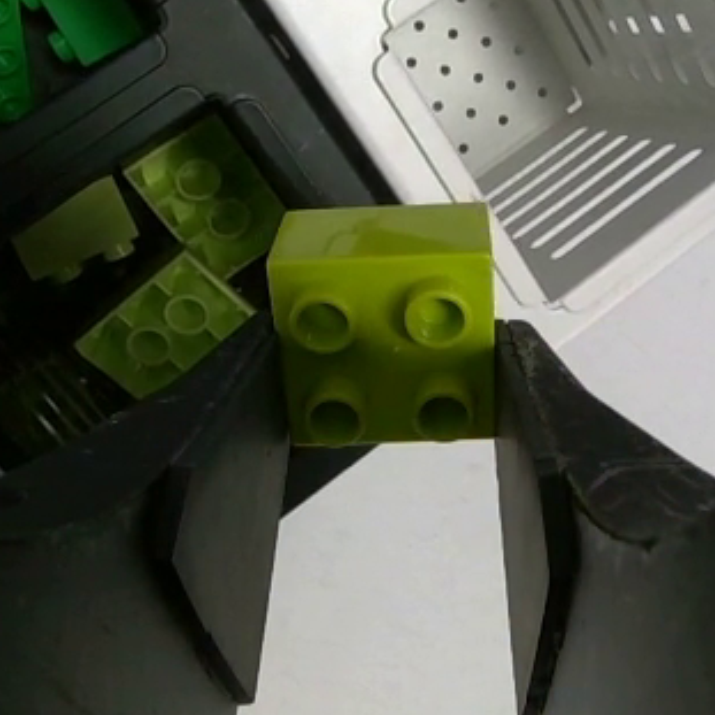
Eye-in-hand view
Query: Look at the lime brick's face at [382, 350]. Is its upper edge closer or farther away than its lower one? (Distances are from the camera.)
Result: closer
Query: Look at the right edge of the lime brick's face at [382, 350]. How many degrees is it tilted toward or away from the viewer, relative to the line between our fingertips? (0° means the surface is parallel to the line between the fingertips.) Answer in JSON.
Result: {"direction": "away", "degrees": 1}
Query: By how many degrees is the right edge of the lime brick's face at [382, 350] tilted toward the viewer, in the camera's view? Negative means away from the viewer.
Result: 2
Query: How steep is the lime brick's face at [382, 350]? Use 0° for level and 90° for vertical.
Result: 19 degrees
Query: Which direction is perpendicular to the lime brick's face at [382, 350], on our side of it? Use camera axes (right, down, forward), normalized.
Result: (-0.05, 0.50, -0.86)
